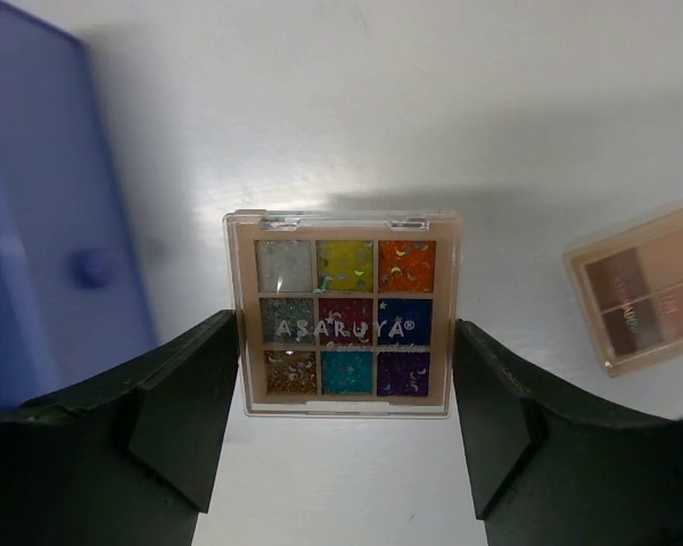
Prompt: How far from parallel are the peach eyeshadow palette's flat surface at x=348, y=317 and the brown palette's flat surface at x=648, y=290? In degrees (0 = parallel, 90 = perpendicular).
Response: 8 degrees

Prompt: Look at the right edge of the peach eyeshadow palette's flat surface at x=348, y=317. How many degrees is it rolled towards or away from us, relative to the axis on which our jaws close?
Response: towards by 1 degree

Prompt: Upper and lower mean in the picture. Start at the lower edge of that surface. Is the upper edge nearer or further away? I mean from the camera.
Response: nearer

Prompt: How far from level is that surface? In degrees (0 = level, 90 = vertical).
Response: 7 degrees

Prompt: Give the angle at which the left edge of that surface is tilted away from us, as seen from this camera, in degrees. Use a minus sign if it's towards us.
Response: 4

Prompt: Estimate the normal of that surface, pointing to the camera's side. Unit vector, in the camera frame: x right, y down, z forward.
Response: (-0.08, 0.29, -0.95)

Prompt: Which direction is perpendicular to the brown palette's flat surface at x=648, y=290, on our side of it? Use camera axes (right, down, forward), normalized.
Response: (-0.13, 0.16, -0.98)

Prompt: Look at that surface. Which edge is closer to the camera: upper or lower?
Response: upper

